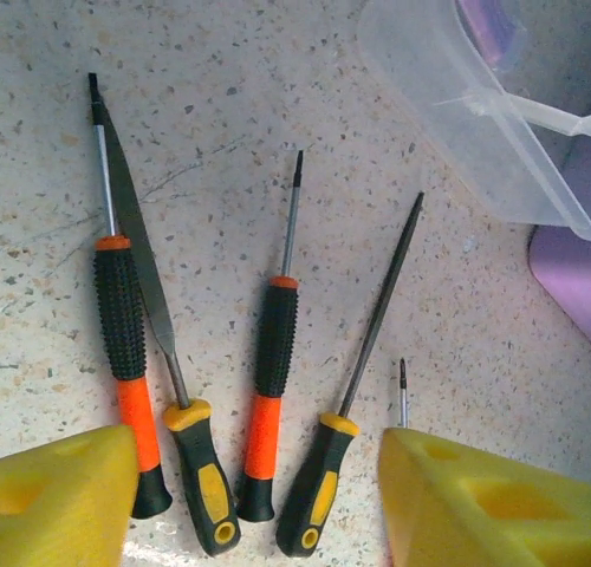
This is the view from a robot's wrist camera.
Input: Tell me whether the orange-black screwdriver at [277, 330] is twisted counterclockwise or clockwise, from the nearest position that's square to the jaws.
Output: CW.
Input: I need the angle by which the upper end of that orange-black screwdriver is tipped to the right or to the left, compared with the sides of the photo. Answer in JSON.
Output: {"direction": "right", "degrees": 7}
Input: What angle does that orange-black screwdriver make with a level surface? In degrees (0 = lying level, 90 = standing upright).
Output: 3°.
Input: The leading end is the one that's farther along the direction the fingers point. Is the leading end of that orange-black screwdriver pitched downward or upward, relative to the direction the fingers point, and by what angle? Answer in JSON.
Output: {"direction": "up", "degrees": 62}
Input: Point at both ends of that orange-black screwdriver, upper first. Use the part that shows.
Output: [300, 151] and [252, 521]
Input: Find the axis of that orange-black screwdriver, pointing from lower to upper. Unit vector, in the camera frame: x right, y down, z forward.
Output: (0.13, -0.99, 0.03)
